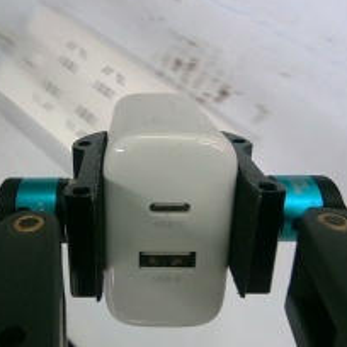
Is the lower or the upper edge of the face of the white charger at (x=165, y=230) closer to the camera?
The upper edge
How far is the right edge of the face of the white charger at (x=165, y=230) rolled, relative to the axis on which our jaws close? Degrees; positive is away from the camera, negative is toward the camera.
-1
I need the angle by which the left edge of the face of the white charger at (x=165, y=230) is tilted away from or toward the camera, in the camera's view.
Toward the camera by 6°
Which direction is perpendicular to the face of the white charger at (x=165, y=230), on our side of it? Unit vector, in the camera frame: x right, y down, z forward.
x=0.12, y=0.34, z=-0.93
